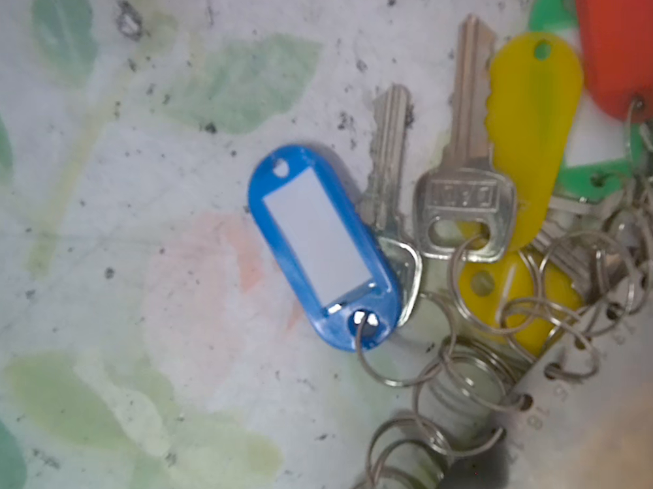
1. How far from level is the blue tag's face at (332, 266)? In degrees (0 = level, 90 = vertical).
3°
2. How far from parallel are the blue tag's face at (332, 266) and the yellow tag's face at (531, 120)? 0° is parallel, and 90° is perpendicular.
10°
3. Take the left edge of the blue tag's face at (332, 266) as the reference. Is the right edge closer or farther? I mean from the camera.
closer
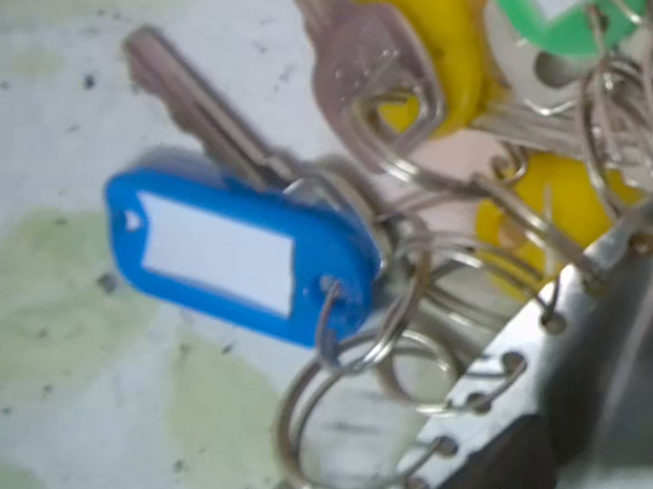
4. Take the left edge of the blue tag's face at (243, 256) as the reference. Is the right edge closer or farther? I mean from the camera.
closer
